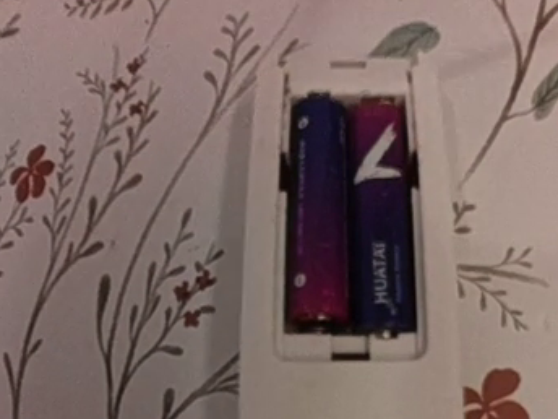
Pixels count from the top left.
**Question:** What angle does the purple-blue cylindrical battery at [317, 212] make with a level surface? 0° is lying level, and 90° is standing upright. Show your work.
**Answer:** Ends: lower [316, 330]; upper [319, 94]
Axis, upper to lower (right, down, forward): [-0.03, 0.90, -0.43]
Up: [-0.19, -0.30, -0.93]
Result: 8 degrees

